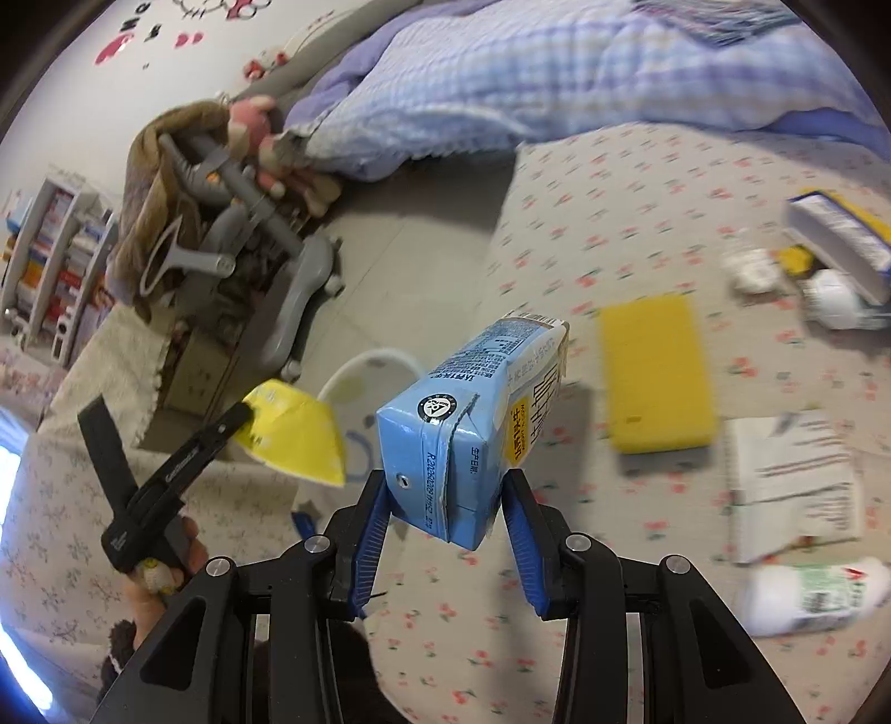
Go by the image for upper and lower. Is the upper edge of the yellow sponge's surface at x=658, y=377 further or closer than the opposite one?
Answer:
further
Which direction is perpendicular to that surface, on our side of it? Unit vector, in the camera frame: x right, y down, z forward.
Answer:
(-0.53, -0.42, -0.74)
